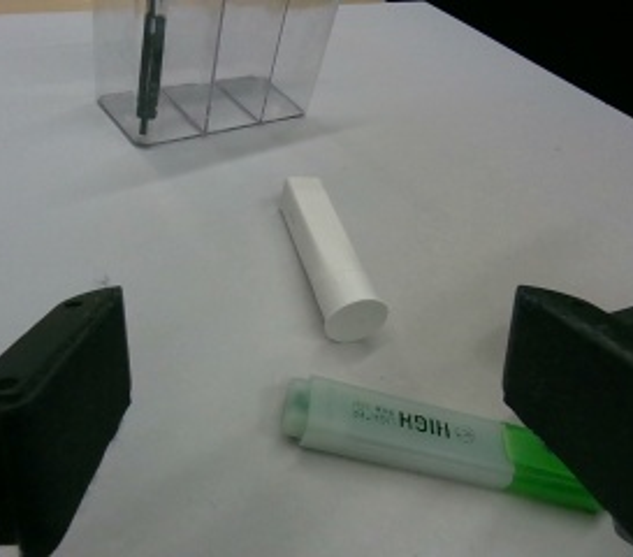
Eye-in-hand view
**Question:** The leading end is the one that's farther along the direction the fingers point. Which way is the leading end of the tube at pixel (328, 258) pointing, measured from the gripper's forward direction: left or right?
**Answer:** left

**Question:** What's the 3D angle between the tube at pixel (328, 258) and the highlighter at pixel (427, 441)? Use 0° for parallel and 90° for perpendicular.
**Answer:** 68 degrees

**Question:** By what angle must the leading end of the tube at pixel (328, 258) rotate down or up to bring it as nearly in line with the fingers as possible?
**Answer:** turn it 29 degrees down

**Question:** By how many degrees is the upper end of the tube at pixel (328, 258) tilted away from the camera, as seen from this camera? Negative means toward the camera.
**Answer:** 44

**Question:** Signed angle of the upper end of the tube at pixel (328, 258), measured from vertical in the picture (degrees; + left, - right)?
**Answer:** 24

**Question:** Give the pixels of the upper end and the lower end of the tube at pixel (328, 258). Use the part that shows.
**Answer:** (291, 177) and (365, 340)

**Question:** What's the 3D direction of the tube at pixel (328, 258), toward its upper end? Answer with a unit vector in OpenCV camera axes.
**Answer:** [-0.29, -0.70, 0.65]

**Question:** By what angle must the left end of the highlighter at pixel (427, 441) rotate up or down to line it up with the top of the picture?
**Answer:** turn it 14 degrees down

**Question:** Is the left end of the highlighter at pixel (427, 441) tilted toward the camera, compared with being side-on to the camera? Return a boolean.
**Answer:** true

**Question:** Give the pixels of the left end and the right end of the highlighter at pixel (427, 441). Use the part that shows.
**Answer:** (282, 404) and (602, 485)

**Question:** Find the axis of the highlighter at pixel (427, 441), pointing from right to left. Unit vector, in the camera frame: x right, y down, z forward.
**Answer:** [-0.96, -0.26, -0.12]

